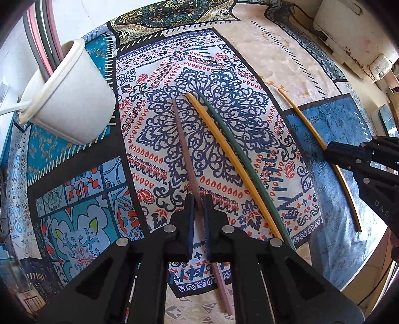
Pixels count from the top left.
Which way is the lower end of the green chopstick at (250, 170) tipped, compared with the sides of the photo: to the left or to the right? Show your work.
Ends: lower (292, 252); upper (199, 92)
Result: Right

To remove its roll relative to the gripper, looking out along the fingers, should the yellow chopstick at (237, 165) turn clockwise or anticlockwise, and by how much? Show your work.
Ends: upper (188, 92); lower (280, 242)
Axis, lower to upper (right, down, forward): [-0.50, -0.84, 0.20]
Fingers: [-0.01, -0.27, 0.96]
Result: Turn it clockwise by 34°

